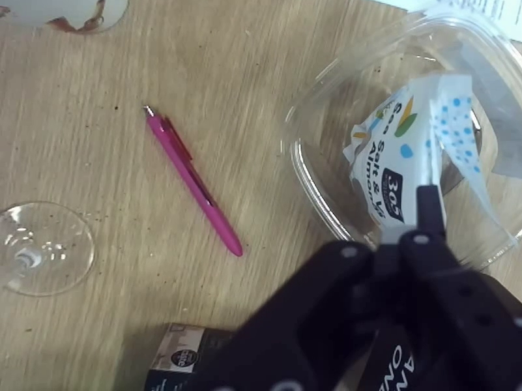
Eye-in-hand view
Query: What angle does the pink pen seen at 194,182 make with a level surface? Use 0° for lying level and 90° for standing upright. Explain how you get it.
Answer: Ends: upper 146,104; lower 240,256
Axis, lower to upper (right, down, forward): [-0.47, -0.86, -0.21]
Up: [-0.07, 0.27, -0.96]
Result: 0 degrees
